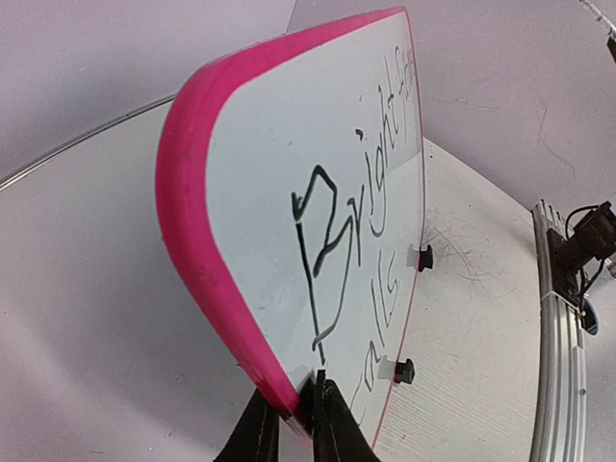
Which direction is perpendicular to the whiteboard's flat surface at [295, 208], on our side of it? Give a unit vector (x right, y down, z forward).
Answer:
x=0.90, y=0.05, z=-0.42
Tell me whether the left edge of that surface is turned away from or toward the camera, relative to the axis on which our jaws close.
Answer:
toward
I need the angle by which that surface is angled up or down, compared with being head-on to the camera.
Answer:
down by 2°
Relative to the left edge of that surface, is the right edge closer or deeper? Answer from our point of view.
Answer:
deeper
